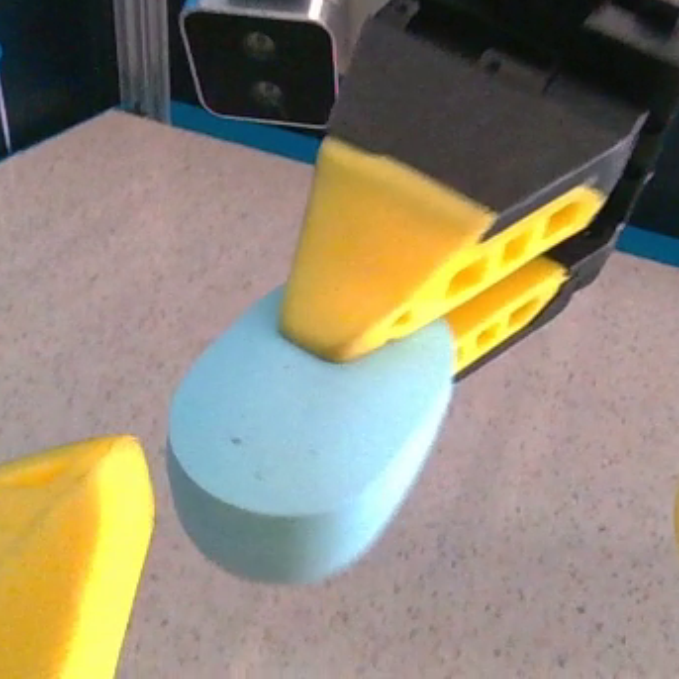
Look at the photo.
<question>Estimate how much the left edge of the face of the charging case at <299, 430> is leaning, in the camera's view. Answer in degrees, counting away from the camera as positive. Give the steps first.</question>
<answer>Normal (right, down, forward): [0.10, -0.69, -0.71]
Result: -4</answer>
